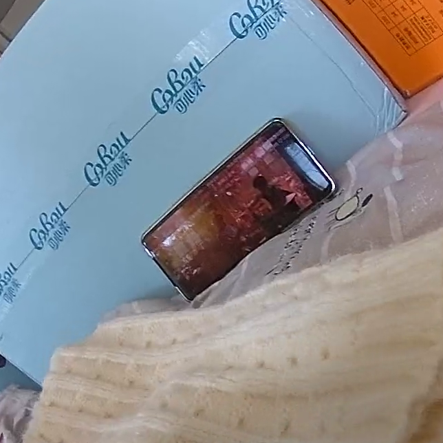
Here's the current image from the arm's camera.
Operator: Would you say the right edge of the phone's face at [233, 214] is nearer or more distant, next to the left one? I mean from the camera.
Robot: nearer
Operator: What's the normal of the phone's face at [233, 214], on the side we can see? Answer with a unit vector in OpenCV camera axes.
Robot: x=-0.36, y=0.10, z=-0.93
